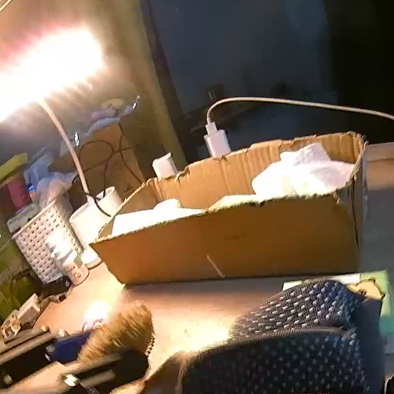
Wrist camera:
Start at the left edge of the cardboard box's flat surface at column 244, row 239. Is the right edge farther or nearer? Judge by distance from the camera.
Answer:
nearer
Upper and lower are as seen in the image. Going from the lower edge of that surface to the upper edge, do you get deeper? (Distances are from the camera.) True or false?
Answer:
false
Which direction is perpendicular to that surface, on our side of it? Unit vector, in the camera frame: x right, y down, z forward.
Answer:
x=-0.41, y=0.60, z=-0.69
